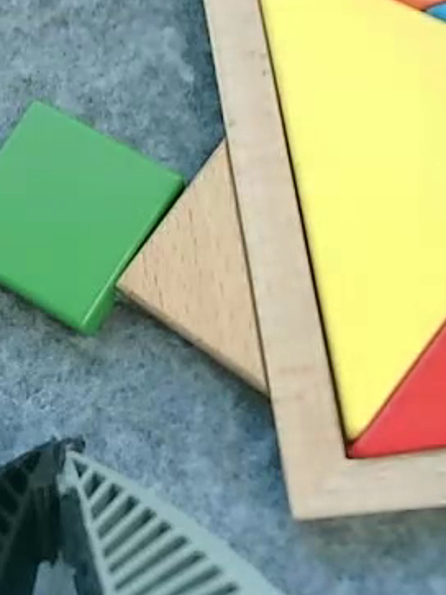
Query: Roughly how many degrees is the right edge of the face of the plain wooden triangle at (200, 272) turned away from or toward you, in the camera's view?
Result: 4° toward.
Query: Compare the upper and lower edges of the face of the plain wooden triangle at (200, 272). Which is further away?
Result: Upper.
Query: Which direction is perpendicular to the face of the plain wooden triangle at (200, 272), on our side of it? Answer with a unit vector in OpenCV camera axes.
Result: x=-0.04, y=-0.22, z=-0.98
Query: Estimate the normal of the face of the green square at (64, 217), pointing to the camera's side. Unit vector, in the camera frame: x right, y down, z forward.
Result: x=-0.03, y=-0.25, z=-0.97
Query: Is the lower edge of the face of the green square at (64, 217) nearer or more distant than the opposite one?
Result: Nearer.
